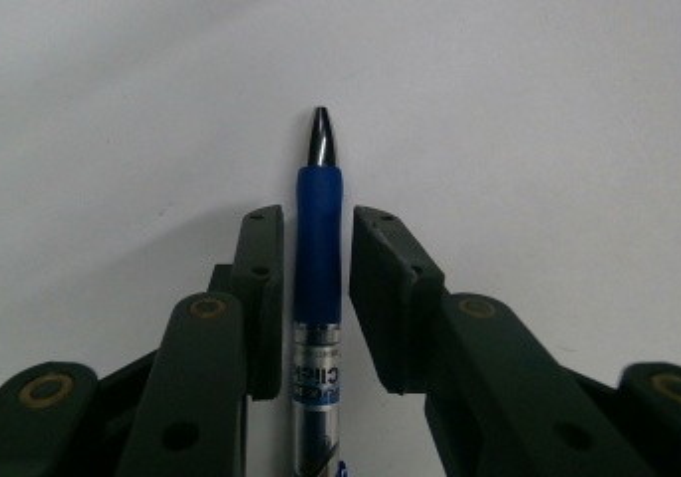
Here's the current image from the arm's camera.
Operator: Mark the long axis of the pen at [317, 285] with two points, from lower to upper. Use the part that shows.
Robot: [313, 476] and [321, 108]
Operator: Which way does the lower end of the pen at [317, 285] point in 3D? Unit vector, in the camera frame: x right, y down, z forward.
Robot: x=-0.02, y=1.00, z=-0.06
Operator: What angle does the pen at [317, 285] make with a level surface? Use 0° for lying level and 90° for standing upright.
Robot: 1 deg.
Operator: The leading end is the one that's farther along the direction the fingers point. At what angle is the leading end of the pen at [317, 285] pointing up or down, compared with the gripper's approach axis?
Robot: Up by 69 deg.
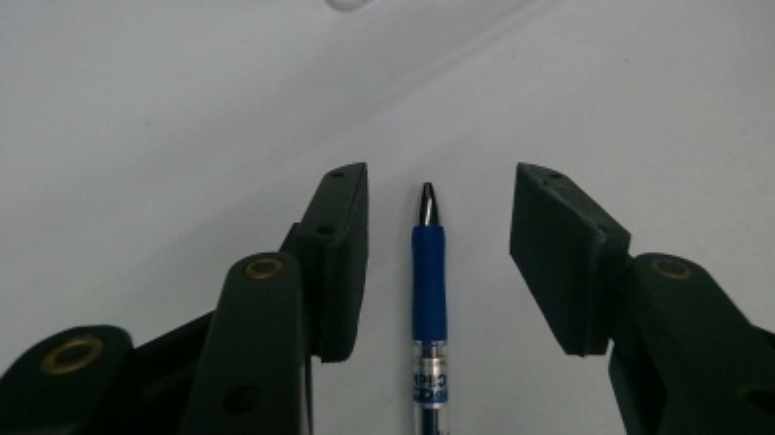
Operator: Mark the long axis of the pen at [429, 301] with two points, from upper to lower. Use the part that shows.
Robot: [428, 183] and [430, 434]
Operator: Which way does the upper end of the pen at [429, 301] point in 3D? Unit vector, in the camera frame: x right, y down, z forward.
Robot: x=0.01, y=-0.99, z=0.16
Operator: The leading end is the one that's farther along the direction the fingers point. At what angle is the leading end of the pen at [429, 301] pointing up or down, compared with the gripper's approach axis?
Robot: Up by 60 deg.
